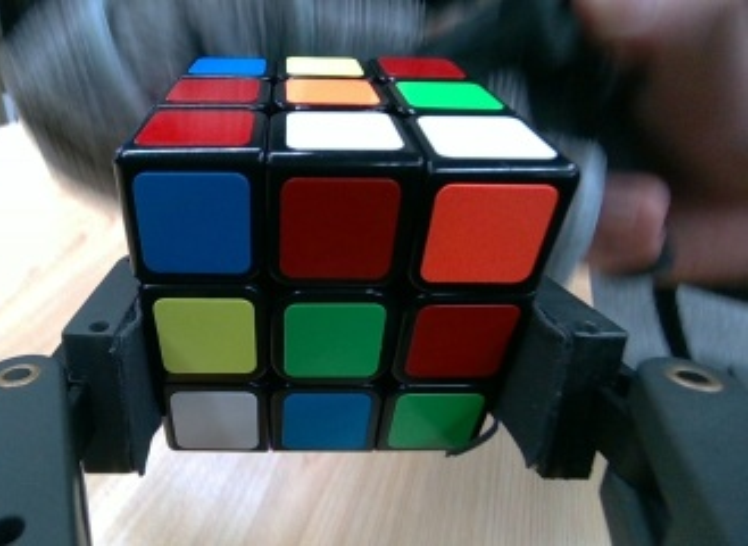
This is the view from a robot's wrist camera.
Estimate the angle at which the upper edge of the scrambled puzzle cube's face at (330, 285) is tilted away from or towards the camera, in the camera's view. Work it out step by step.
Normal (right, down, forward): [0.15, 0.52, -0.84]
Result: Towards by 33°
